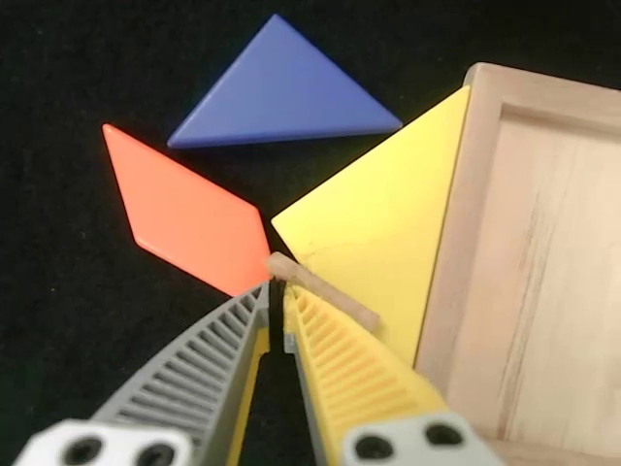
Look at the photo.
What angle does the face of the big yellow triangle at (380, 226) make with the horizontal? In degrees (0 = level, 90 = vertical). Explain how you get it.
Normal (right, down, forward): x=0.06, y=0.03, z=-1.00
Up: x=0.04, y=-0.01, z=-1.00
Result: 2°
